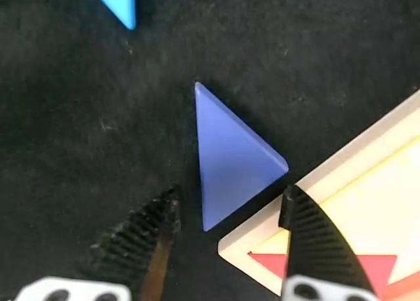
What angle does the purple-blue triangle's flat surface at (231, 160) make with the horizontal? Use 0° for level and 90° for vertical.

3 deg

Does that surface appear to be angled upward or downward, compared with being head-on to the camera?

Down

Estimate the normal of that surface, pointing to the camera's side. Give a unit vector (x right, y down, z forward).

(-0.04, 0.52, -0.86)

